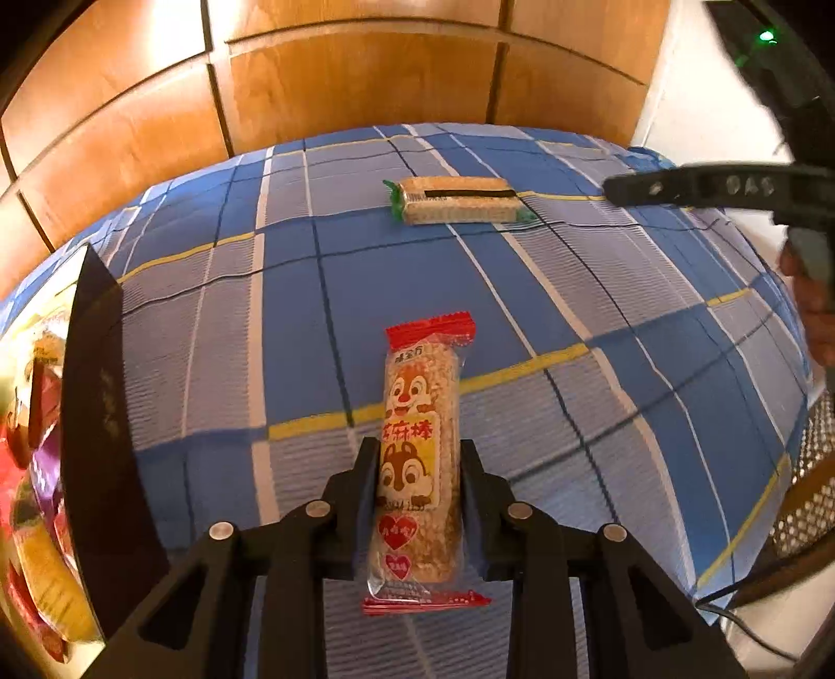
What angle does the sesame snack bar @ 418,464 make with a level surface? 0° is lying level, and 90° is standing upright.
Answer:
6 deg
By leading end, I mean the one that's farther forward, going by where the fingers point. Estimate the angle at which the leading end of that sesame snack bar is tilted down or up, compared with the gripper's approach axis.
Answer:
Up by 37 deg
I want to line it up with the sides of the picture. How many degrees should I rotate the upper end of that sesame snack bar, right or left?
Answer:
Turn it left by 3 deg
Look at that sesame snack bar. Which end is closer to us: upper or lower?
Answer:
The lower end
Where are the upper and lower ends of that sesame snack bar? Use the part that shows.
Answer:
425,309 and 409,616
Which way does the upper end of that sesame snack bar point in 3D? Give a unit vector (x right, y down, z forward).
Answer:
x=0.05, y=-0.74, z=0.67
